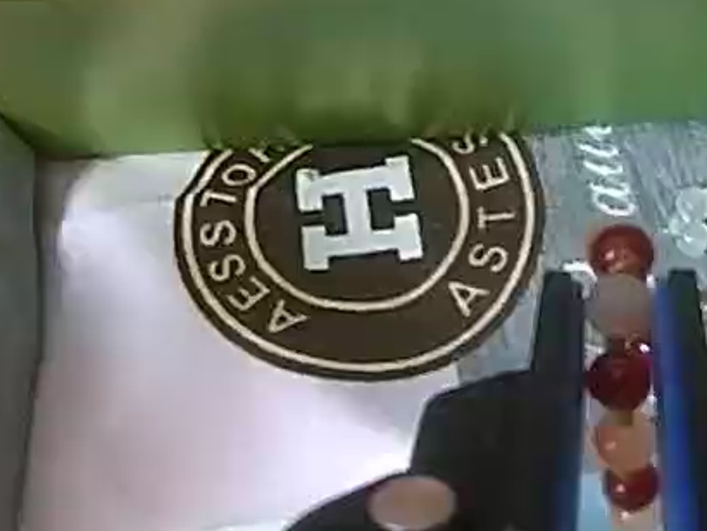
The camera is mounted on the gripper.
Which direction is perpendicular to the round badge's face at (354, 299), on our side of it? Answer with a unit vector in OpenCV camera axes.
x=-0.10, y=-0.42, z=-0.90
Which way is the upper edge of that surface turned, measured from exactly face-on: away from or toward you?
Away
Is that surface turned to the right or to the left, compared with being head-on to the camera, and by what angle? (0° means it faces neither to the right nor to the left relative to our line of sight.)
6° left
